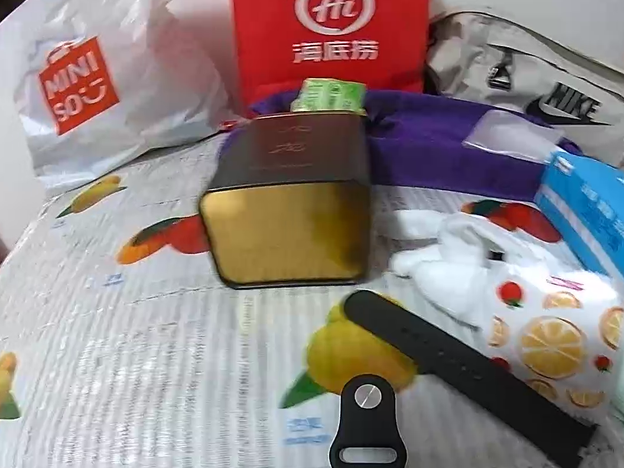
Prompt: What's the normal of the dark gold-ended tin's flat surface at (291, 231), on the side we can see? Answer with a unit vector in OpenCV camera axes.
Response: x=-0.05, y=0.57, z=-0.82

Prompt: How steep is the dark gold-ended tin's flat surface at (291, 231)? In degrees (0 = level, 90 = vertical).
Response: 89 degrees

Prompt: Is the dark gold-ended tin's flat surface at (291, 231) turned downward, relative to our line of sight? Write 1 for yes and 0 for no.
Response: 1

